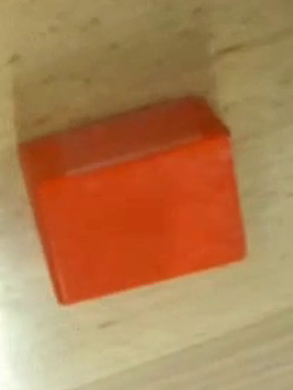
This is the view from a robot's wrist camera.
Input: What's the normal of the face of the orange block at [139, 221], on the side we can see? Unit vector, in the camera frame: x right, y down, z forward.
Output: x=0.22, y=0.43, z=-0.88
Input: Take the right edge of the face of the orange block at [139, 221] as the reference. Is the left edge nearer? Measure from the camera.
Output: Yep
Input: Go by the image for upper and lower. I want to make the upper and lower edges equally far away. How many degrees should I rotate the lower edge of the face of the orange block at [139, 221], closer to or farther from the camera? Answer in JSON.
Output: {"turn": "closer", "degrees": 28}
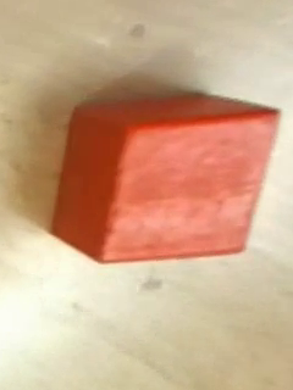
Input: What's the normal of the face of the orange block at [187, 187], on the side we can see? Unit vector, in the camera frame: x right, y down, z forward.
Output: x=0.47, y=0.22, z=-0.86
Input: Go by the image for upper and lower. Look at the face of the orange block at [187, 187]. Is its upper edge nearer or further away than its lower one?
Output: Nearer
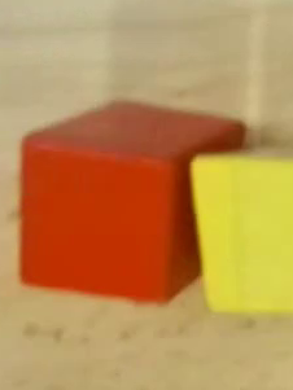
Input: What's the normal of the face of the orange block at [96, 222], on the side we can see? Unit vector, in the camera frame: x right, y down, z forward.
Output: x=-0.41, y=0.34, z=-0.84
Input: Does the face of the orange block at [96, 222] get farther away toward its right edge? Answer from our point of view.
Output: Nope
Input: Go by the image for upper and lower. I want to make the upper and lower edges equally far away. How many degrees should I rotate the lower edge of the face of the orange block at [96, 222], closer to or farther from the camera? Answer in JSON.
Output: {"turn": "closer", "degrees": 24}
